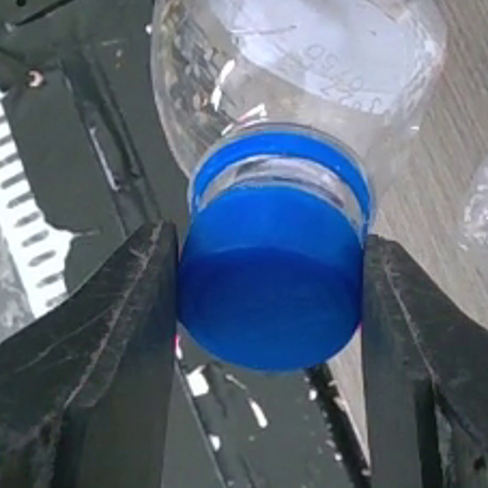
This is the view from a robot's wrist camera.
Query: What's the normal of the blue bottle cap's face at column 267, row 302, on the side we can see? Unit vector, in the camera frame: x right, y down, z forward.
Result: x=-0.08, y=0.54, z=-0.84
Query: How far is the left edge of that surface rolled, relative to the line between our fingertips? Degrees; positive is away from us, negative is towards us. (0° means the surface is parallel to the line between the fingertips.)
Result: 2
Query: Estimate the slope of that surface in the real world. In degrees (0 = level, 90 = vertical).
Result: 31°
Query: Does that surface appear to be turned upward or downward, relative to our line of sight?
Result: Downward
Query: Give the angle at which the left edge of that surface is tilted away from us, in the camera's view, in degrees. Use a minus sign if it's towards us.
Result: 4
